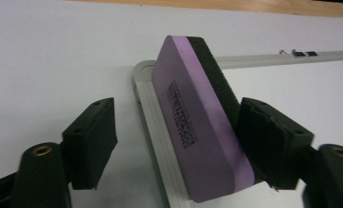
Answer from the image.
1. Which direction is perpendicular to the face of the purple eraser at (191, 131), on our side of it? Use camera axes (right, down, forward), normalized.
(-0.88, 0.09, -0.47)
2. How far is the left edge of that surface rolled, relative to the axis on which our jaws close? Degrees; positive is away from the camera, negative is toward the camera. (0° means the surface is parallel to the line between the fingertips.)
65
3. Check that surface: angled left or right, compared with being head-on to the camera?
left
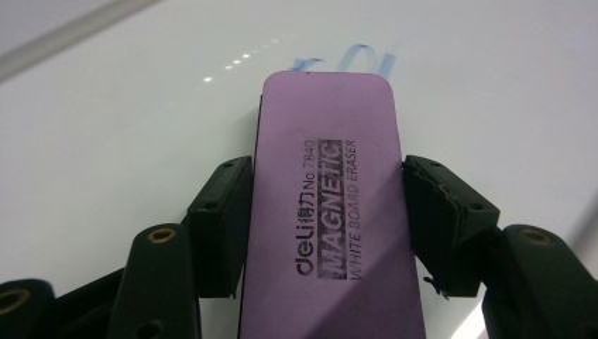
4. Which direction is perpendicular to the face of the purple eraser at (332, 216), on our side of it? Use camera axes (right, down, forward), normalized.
(0.01, -0.42, -0.91)
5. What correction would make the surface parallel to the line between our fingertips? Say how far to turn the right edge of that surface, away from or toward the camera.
turn it toward the camera by 1 degree
